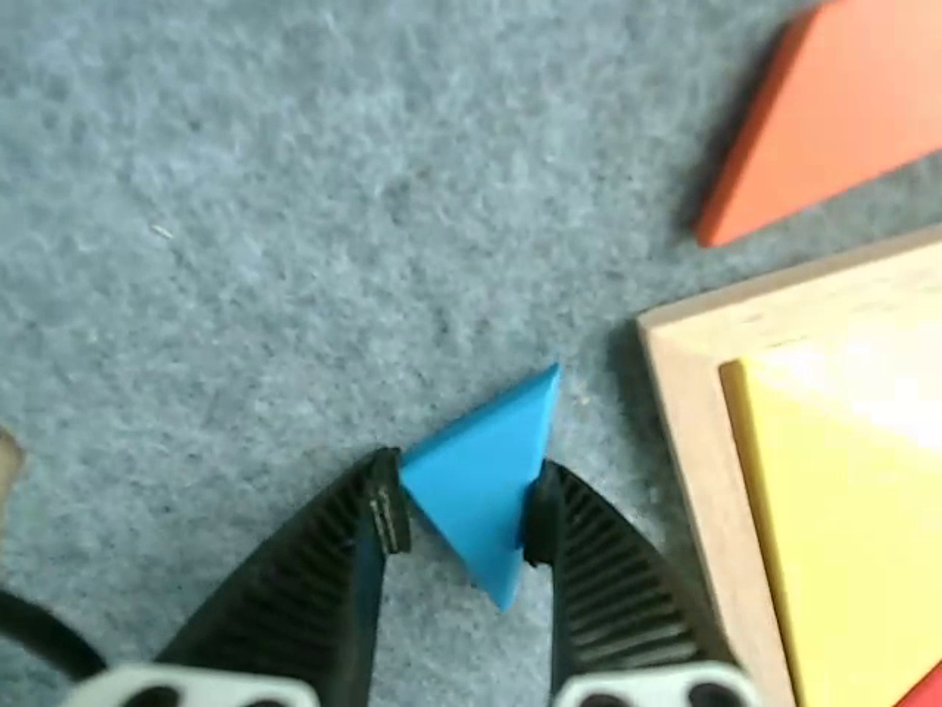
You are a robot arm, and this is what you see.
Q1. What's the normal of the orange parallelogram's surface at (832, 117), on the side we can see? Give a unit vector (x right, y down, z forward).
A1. (-0.06, 0.34, -0.94)

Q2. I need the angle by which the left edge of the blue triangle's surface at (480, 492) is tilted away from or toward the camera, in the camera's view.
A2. 1° away

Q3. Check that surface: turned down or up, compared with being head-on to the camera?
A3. down

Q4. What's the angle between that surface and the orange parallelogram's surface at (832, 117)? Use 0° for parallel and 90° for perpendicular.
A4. 2°

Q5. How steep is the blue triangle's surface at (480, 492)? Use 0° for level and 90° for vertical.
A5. 1°

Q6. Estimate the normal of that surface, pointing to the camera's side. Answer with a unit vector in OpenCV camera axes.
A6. (-0.02, 0.34, -0.94)

